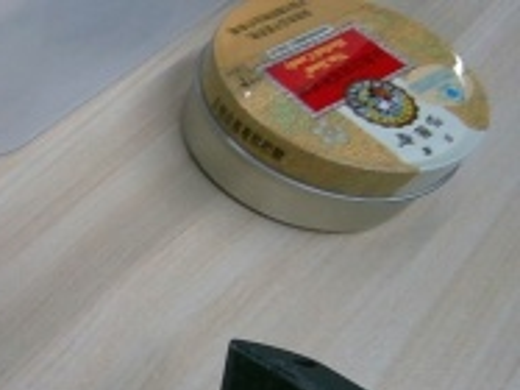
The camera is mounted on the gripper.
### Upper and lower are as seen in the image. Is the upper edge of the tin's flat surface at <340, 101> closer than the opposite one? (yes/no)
No

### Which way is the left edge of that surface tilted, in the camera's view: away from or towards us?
Towards us

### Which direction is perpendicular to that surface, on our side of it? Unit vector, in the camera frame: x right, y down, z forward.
[0.42, -0.64, -0.65]

